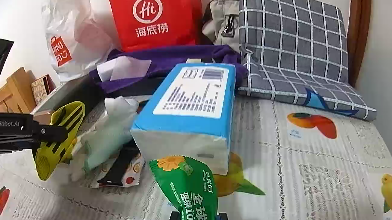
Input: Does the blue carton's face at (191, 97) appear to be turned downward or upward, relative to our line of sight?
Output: up
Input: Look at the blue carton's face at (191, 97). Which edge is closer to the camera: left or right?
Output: right
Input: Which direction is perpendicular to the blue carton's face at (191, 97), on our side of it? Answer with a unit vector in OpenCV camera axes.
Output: [-0.07, -0.81, -0.58]
